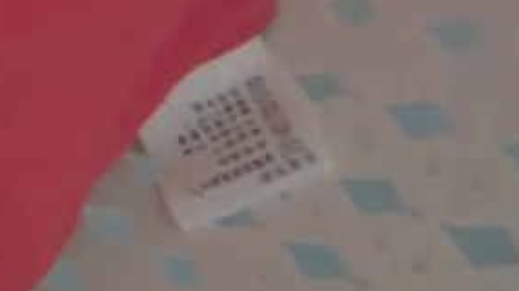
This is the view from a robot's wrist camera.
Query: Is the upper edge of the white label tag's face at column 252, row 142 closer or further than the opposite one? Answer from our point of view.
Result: further
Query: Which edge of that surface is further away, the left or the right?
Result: left
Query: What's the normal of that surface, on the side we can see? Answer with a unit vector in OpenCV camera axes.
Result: [-0.37, -0.38, -0.85]
